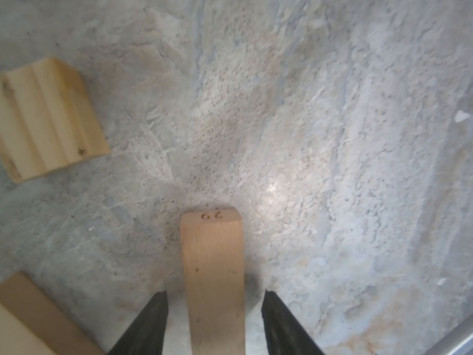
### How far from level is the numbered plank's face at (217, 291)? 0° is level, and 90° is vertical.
3°.

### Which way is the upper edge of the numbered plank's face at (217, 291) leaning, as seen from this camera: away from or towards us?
Towards us.

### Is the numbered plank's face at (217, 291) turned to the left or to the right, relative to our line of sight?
To the right.

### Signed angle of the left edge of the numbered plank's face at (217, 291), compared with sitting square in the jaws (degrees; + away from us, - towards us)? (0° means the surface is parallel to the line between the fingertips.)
-7

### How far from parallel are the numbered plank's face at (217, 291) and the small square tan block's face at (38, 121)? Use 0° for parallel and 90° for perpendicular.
3°.

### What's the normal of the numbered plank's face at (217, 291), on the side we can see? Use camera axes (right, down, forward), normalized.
[0.23, 0.16, -0.96]

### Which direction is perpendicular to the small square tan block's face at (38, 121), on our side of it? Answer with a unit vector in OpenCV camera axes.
[0.19, 0.19, -0.96]

